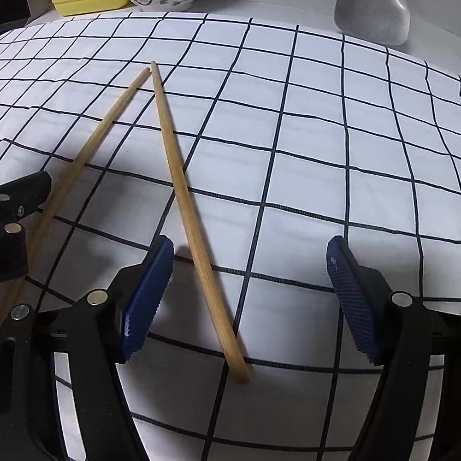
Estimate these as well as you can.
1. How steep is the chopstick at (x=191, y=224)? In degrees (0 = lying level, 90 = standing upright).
0 degrees
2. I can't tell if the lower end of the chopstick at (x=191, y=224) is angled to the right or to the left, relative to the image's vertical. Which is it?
right
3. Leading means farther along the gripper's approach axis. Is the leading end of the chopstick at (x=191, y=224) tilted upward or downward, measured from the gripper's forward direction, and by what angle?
up by 40 degrees
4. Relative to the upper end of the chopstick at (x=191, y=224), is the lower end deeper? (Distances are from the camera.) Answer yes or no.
no
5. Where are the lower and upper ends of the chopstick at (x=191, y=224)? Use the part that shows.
(x=244, y=382) and (x=154, y=61)
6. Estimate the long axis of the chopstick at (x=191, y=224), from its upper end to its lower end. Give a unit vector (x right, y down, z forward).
[0.31, 0.86, -0.41]
